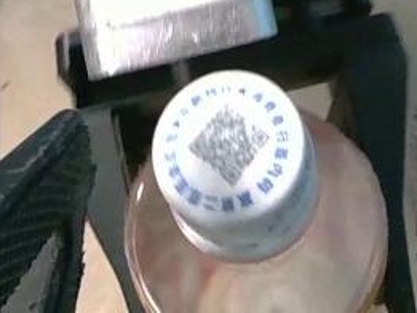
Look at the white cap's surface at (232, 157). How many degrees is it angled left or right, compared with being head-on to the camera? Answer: 3 degrees left
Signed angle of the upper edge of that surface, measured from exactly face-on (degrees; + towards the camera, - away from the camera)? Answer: -11
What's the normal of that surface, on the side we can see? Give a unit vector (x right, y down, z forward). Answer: x=-0.08, y=-0.20, z=-0.98
